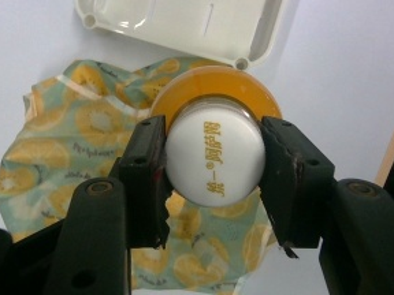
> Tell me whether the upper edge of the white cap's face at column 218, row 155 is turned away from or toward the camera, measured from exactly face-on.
Toward.
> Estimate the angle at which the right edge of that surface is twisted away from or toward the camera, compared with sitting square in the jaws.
Toward by 4 degrees.
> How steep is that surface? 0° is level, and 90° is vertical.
6 degrees.
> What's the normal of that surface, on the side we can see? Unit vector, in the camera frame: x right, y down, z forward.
(-0.04, 0.26, -0.97)
